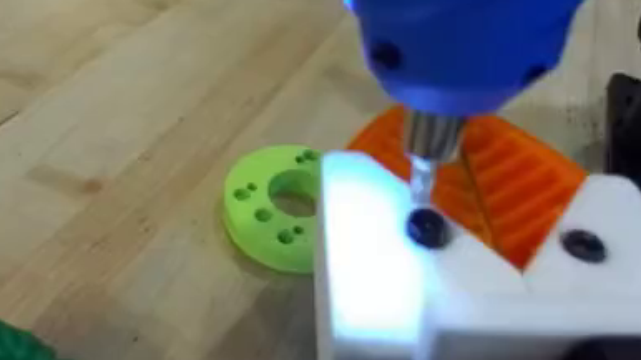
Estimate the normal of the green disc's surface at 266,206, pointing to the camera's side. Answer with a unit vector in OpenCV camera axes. x=0.16, y=-0.69, z=-0.71
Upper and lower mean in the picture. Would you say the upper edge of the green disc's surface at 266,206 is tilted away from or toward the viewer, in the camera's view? Away.
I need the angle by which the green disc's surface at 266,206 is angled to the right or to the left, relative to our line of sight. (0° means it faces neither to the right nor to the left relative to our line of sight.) Right by 8 deg.
